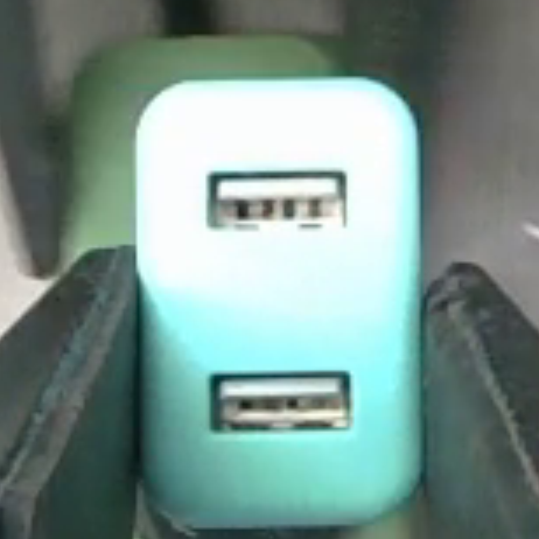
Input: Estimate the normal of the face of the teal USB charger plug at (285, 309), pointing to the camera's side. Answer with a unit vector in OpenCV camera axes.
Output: x=-0.03, y=0.00, z=-1.00
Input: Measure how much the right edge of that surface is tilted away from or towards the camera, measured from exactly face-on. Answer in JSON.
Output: {"direction": "towards", "degrees": 1}
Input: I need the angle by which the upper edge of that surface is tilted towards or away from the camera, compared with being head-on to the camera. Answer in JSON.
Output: {"direction": "towards", "degrees": 1}
